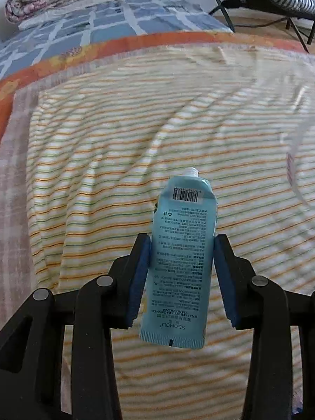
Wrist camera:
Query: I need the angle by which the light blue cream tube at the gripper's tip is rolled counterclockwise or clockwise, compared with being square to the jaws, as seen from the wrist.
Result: CW by 8 degrees
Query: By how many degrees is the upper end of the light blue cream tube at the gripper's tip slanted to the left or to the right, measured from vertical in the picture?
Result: right by 7 degrees
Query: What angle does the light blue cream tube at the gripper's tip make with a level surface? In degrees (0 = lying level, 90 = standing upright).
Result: 7 degrees
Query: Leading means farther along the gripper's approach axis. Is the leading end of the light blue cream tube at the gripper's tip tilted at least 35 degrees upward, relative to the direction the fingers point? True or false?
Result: true
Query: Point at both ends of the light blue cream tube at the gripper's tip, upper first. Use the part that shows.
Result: column 191, row 168 and column 170, row 346
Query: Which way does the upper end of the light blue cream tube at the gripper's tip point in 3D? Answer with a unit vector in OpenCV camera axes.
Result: (0.14, -0.96, 0.24)
